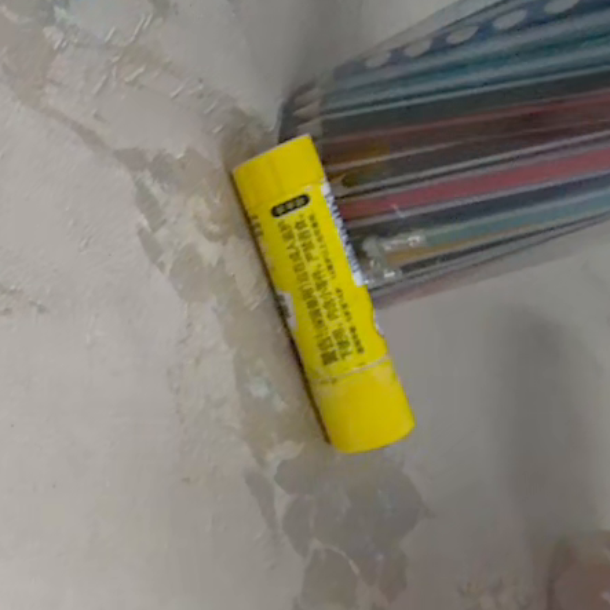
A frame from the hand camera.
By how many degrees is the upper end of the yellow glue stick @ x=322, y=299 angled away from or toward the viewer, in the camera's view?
Toward by 6°
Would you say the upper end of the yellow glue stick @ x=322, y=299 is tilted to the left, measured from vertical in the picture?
Yes
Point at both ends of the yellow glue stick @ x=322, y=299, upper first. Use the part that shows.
x=267, y=152 and x=377, y=448
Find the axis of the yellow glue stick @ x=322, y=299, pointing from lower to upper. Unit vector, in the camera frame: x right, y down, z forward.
(-0.36, -0.93, -0.11)
